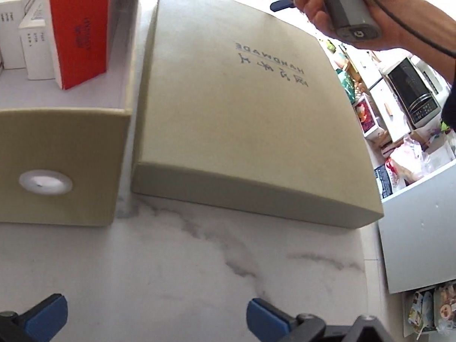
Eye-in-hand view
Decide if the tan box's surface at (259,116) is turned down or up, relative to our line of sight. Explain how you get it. Normal (right, down, forward): x=0.45, y=-0.44, z=-0.78
Result: Up.
